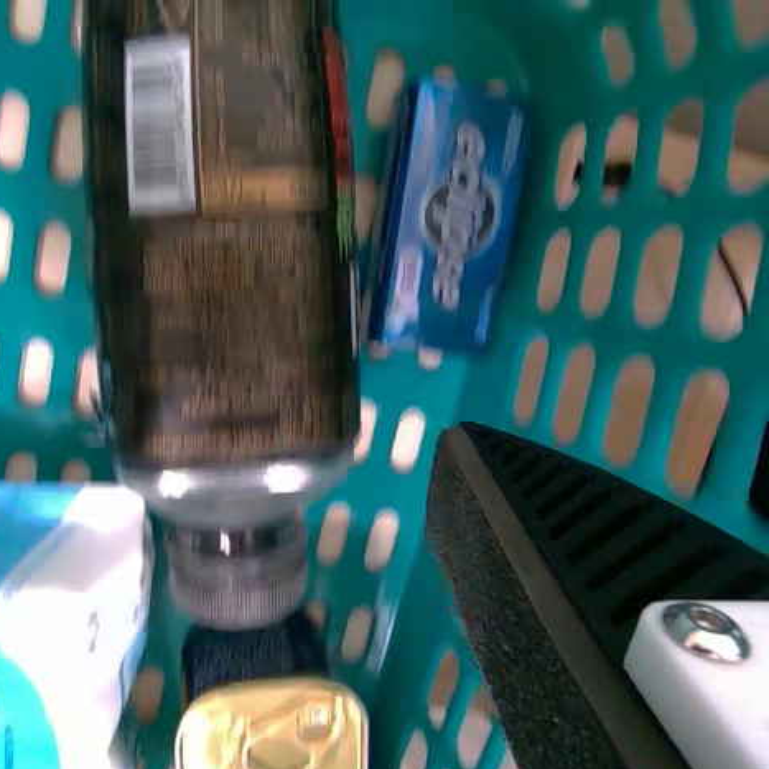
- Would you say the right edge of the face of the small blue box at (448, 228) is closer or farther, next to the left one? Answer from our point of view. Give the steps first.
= Normal (right, down, forward): (0.28, 0.17, -0.95)
Result: farther
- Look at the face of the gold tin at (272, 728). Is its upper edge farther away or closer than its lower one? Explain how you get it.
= Normal (right, down, forward): (0.30, 0.21, -0.93)
Result: closer
